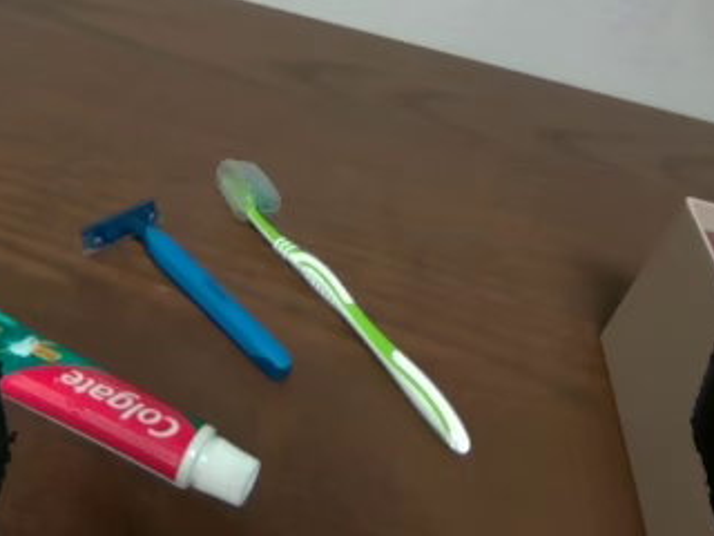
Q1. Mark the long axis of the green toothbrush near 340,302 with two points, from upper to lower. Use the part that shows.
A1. 218,166 and 472,447

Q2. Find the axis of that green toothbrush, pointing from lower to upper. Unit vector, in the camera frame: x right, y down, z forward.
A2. (-0.62, -0.63, 0.46)

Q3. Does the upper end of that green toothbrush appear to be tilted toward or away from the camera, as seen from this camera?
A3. away from the camera

